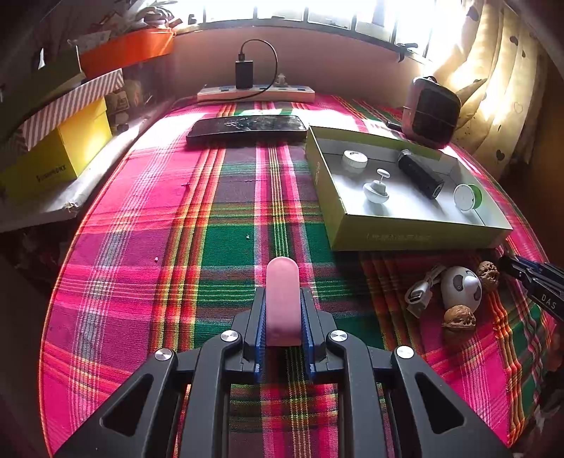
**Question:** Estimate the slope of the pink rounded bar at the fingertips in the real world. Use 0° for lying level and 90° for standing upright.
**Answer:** 19 deg

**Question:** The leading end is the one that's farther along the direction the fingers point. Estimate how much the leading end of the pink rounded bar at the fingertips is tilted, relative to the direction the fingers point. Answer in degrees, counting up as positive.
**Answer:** 55

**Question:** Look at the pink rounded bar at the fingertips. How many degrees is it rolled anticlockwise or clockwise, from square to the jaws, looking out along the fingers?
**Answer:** Clockwise by 1 deg

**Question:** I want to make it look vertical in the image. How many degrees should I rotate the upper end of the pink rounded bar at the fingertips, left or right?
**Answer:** Turn it left by 1 deg

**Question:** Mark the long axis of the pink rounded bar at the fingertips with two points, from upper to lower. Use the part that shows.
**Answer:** column 283, row 257 and column 281, row 346

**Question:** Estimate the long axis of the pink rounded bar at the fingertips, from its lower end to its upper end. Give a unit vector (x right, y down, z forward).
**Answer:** [0.02, -0.92, 0.39]

